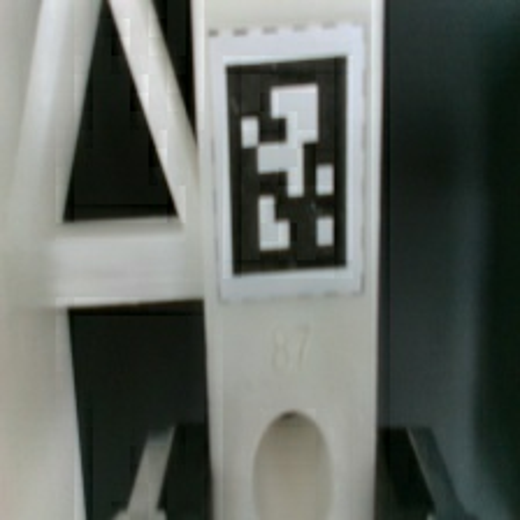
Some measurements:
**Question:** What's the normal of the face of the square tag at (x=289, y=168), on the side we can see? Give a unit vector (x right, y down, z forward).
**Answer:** [-0.01, 0.22, -0.97]

